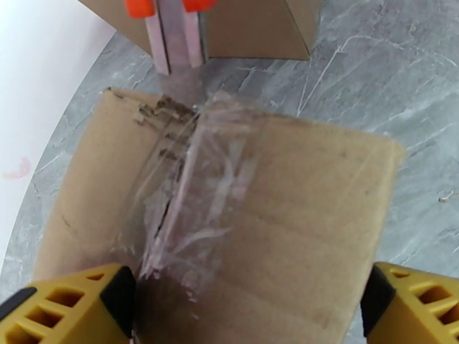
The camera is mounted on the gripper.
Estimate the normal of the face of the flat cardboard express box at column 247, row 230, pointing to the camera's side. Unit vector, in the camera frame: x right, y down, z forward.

x=-0.42, y=-0.26, z=-0.87

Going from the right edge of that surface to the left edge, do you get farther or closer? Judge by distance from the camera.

Farther

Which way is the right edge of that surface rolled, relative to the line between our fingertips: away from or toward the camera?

Toward

